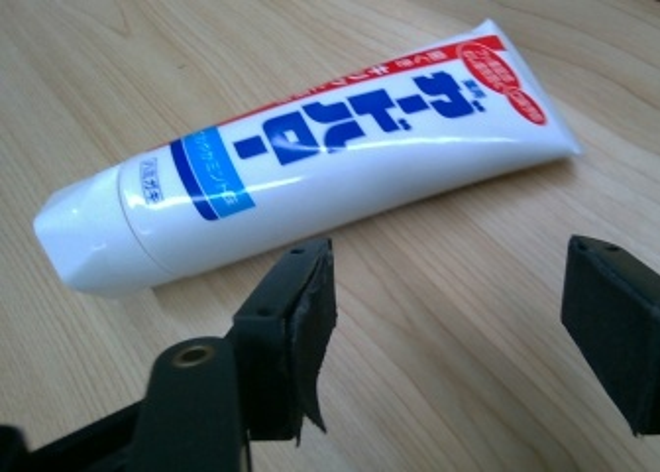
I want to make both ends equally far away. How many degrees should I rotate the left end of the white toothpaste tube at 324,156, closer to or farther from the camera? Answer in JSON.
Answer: {"turn": "closer", "degrees": 5}
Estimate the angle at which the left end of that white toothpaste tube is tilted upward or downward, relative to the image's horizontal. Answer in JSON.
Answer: {"direction": "down", "degrees": 21}
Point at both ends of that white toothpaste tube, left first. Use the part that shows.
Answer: 50,260 and 560,68
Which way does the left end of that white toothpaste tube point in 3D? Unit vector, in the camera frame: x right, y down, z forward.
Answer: [-0.92, 0.37, 0.12]
